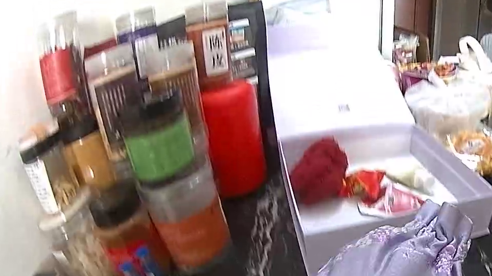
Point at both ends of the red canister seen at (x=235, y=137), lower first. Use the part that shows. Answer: (x=246, y=194) and (x=227, y=81)
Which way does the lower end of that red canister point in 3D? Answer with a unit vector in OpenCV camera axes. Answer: [0.17, 0.93, 0.32]
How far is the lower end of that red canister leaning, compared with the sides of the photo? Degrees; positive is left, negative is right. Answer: -10
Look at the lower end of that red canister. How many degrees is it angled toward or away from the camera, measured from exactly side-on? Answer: away by 19°
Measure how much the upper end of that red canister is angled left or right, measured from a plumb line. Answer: right by 1°
